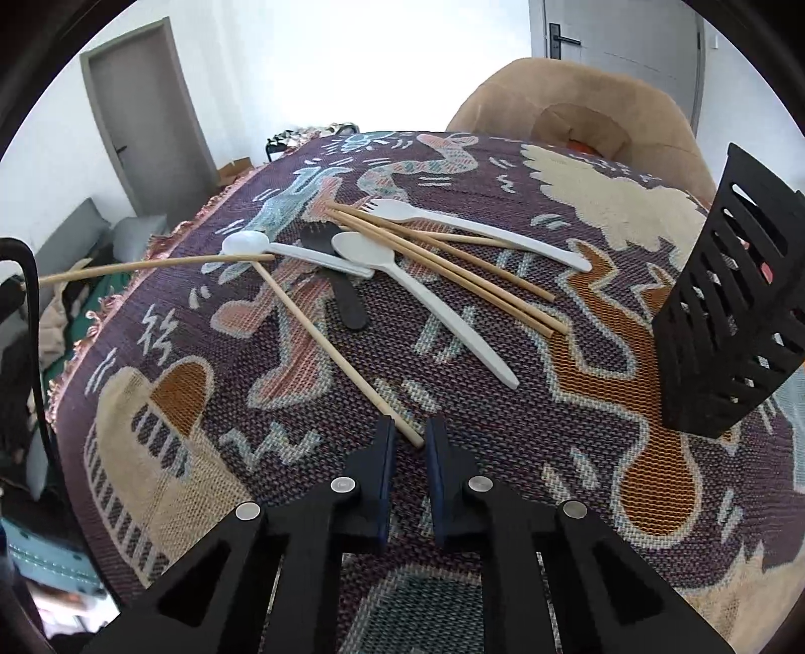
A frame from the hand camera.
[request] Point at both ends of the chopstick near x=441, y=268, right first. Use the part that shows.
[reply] x=551, y=336 and x=325, y=208
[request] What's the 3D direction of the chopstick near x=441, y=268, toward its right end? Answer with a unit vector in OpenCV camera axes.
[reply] x=0.70, y=0.52, z=-0.49
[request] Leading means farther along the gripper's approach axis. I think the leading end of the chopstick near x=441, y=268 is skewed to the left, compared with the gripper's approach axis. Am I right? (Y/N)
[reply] Y
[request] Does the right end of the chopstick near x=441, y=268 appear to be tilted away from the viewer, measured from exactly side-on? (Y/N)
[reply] N
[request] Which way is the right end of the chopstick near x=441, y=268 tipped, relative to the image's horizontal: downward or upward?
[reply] down
